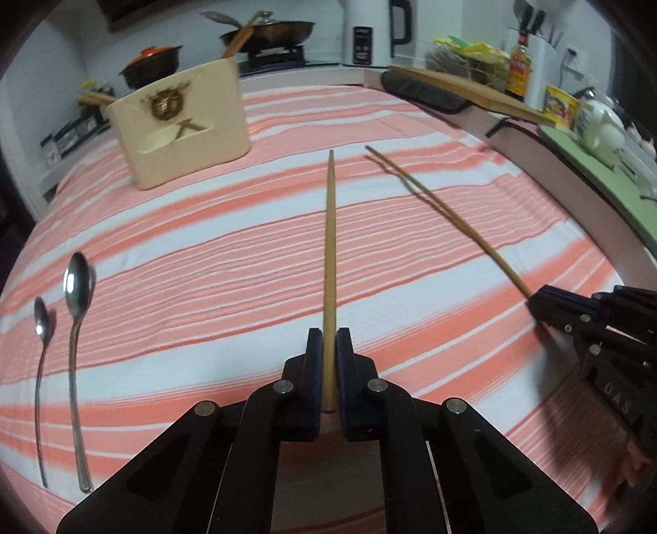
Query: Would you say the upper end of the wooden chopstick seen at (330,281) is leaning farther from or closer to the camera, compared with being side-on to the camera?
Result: farther from the camera
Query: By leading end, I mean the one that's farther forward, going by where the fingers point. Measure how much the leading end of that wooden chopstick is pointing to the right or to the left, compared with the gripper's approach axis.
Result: to the right by 2°
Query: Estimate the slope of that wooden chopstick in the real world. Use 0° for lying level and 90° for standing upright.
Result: 1°
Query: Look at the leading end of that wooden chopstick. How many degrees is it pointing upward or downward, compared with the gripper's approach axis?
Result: upward by 35°
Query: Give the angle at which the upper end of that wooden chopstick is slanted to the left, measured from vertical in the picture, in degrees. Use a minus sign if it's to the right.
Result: -1
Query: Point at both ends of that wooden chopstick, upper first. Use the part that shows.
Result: (331,150) and (328,412)
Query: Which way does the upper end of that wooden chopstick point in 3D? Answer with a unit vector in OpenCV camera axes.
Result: [0.01, -0.76, 0.64]
